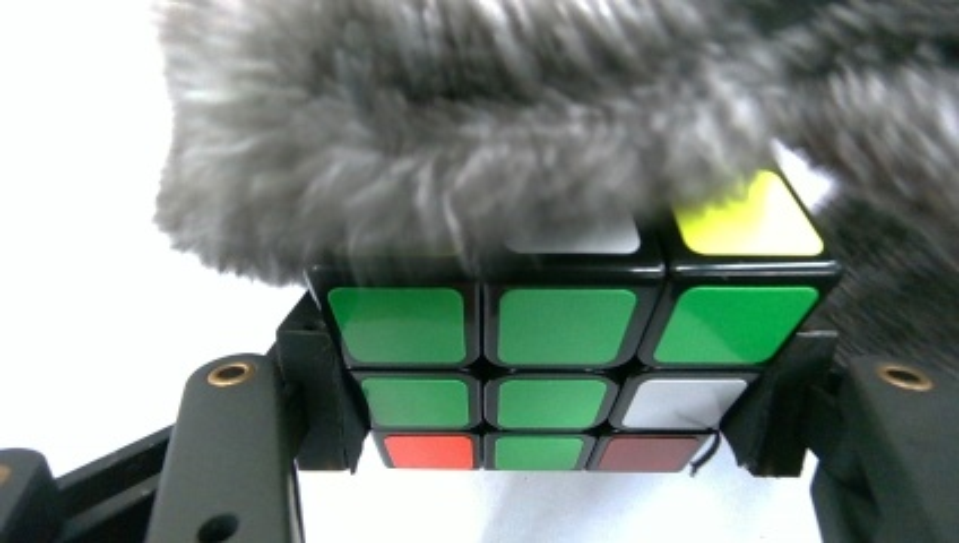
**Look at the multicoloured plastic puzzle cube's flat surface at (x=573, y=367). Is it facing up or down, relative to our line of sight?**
Down

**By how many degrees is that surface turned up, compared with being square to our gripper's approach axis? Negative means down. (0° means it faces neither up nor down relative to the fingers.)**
-25

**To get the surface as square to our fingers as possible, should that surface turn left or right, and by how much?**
Turn it 2 deg right

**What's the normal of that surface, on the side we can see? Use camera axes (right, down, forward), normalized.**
x=-0.03, y=0.69, z=-0.72

